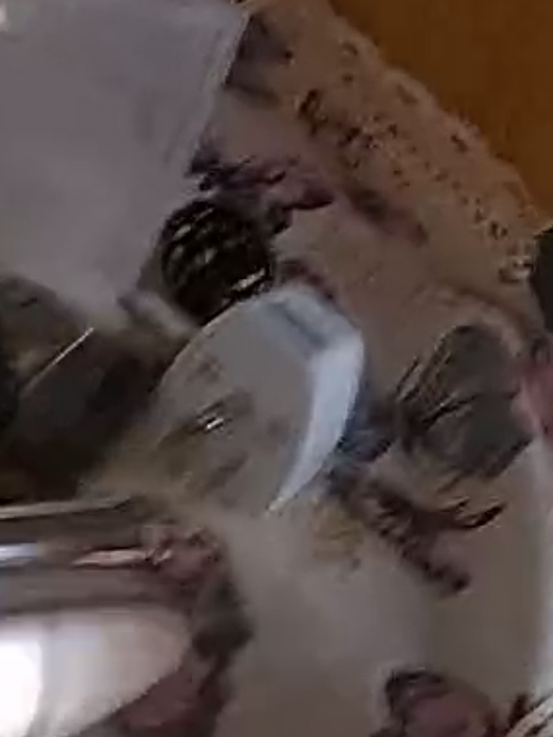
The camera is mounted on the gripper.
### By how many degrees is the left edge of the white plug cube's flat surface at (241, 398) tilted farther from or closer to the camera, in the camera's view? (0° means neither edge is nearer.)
33 degrees farther from the camera

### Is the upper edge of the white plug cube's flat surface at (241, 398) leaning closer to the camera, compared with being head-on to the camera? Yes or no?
Yes

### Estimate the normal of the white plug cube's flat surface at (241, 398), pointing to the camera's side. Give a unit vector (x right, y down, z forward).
x=-0.50, y=0.22, z=-0.84

